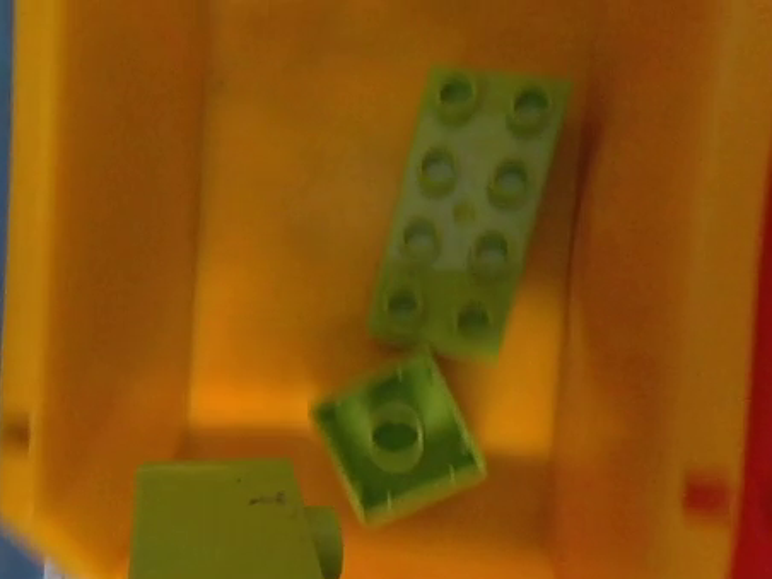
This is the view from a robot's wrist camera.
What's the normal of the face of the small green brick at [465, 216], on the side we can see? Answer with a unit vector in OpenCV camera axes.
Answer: (-0.07, -0.10, -0.99)
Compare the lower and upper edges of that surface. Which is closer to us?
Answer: Lower.
